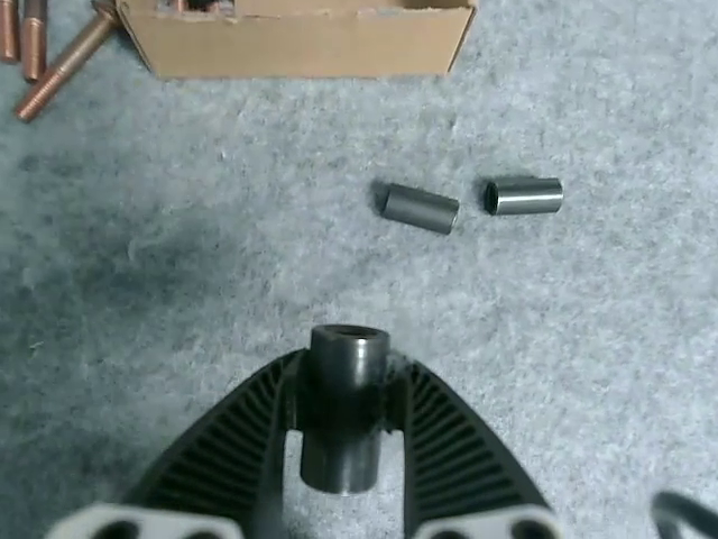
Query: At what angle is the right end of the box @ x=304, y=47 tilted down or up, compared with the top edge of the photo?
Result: 0°
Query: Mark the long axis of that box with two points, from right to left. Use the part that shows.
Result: x=472, y=48 and x=124, y=46
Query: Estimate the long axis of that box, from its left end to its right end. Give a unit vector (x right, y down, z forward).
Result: x=0.99, y=-0.06, z=0.13
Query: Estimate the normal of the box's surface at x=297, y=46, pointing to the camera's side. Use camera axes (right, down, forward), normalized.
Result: x=0.09, y=0.98, z=-0.17
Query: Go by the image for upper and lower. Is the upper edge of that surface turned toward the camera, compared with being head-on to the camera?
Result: yes
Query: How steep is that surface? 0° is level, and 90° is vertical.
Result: 87°
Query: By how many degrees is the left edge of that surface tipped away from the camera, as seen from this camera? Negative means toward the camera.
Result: -4
